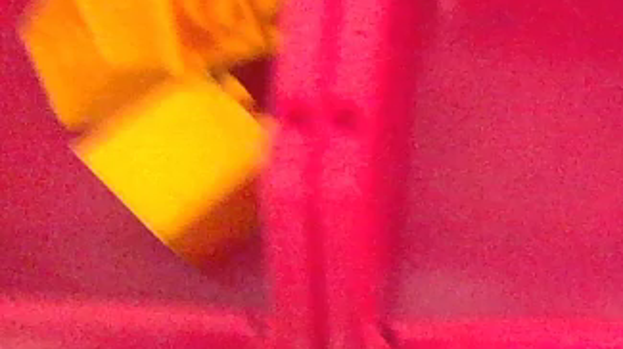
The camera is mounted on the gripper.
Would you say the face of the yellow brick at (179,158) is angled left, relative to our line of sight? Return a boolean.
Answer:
true
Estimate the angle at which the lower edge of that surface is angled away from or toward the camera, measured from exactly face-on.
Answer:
toward the camera by 21 deg
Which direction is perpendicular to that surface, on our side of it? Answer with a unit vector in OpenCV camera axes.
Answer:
[-0.20, -0.32, -0.93]
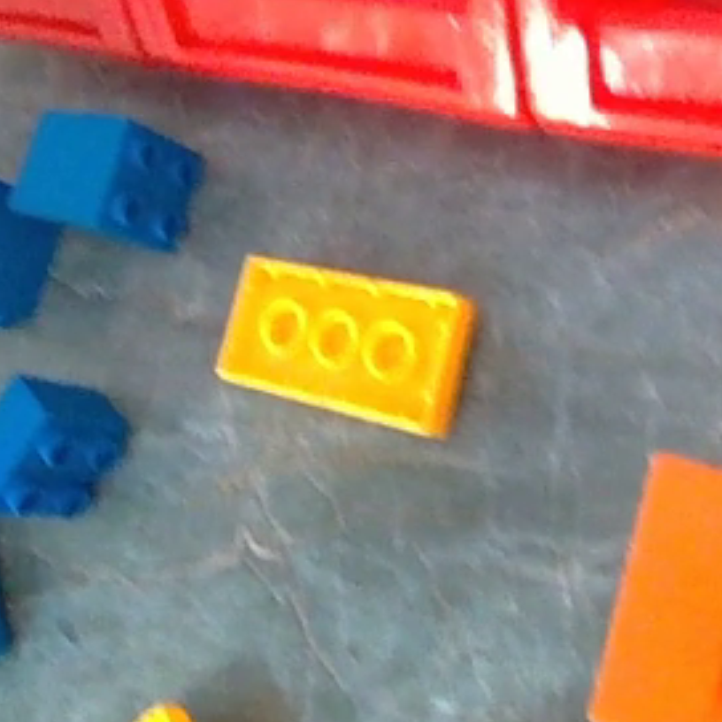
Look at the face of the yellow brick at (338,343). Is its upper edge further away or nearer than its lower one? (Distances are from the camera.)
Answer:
further away
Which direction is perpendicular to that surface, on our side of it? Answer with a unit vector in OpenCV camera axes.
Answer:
[-0.51, -0.18, -0.84]
